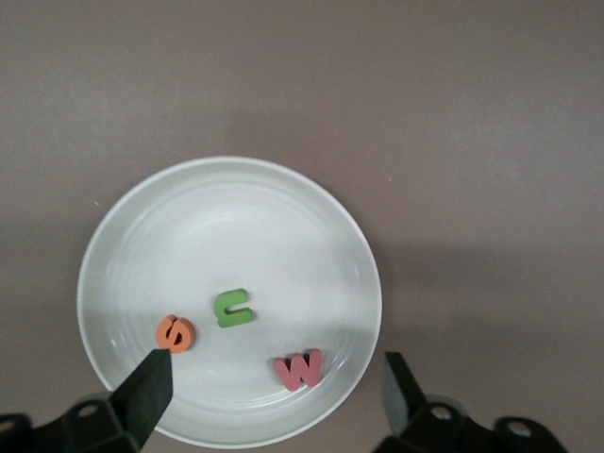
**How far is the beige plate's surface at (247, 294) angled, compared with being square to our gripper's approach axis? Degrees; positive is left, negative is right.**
-2

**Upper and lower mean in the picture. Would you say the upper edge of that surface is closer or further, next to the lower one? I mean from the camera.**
Closer.

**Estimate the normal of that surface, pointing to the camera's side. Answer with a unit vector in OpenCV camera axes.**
x=0.04, y=0.11, z=-0.99

